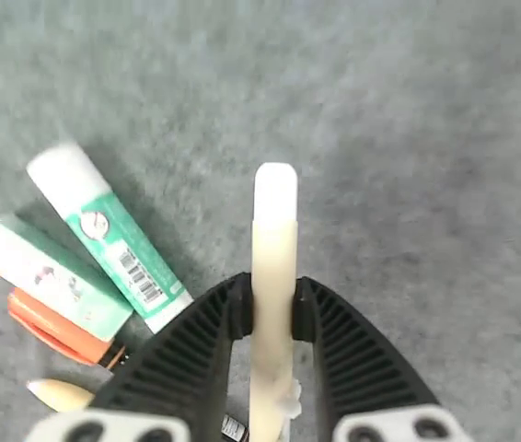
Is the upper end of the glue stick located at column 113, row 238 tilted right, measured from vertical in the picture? nope
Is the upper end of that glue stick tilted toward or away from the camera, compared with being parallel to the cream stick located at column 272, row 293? away
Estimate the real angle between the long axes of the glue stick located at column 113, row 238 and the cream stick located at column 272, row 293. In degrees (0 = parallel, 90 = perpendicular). 34°
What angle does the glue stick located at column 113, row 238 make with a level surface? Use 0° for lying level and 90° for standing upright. 1°
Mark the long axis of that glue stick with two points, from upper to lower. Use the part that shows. column 47, row 149 and column 173, row 319
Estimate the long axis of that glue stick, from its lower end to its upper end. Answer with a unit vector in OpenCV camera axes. (-0.54, -0.83, -0.12)
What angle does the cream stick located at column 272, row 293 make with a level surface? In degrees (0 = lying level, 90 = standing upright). 4°
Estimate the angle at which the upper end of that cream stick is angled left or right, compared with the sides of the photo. 1° right
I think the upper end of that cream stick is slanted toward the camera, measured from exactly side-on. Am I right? yep
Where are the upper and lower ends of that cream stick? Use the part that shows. column 274, row 163 and column 269, row 441
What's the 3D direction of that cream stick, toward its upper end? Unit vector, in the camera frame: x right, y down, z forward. (0.01, -0.98, -0.18)
